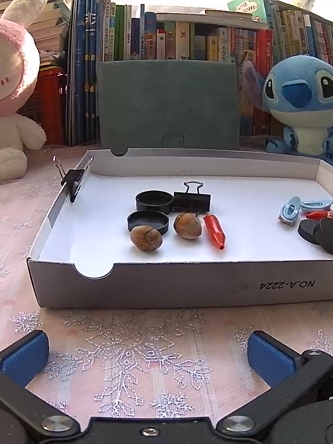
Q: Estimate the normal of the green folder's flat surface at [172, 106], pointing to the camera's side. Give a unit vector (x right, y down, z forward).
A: (0.15, 0.24, -0.96)
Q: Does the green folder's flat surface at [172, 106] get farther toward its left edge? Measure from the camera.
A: No
